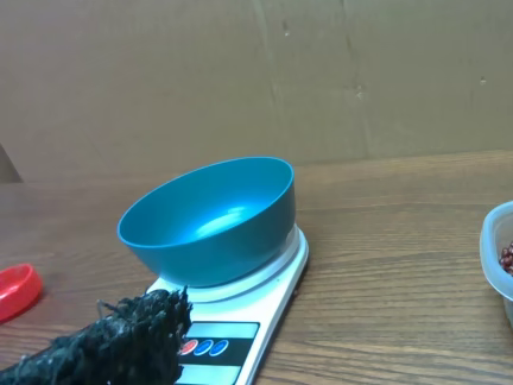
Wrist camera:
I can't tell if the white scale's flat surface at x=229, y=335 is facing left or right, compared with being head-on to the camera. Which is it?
left
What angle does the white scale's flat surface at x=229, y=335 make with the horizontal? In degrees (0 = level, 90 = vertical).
7 deg
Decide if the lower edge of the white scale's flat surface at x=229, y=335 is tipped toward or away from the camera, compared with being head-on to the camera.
toward
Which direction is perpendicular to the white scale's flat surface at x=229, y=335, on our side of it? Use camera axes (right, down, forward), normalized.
(-0.31, -0.81, -0.50)
